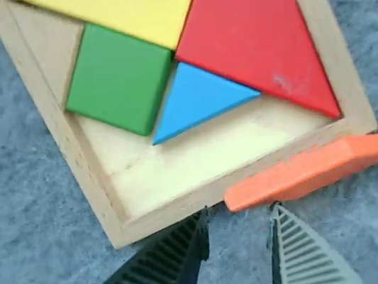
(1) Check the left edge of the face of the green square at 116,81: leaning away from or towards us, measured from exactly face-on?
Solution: away
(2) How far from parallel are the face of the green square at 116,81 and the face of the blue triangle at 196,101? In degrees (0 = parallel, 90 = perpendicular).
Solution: 1 degree
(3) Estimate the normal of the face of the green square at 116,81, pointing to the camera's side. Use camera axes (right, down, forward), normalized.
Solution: [-0.22, 0.10, -0.97]
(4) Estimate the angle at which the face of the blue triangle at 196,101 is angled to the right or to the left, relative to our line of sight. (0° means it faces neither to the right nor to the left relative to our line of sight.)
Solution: 11 degrees left
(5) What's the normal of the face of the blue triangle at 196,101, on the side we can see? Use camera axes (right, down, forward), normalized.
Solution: [-0.21, 0.09, -0.97]
